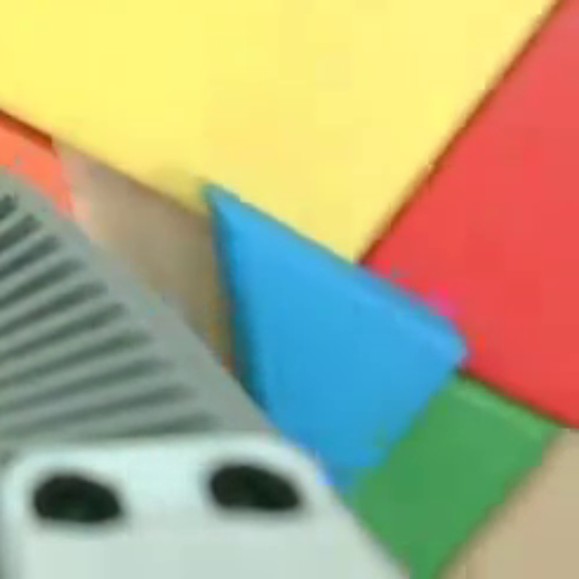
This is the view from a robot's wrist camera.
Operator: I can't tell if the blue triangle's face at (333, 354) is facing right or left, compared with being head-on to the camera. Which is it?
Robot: Right.
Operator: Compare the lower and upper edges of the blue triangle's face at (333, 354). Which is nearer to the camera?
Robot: The upper edge.
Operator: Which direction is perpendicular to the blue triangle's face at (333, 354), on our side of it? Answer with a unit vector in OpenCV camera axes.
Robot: [0.25, 0.41, -0.88]
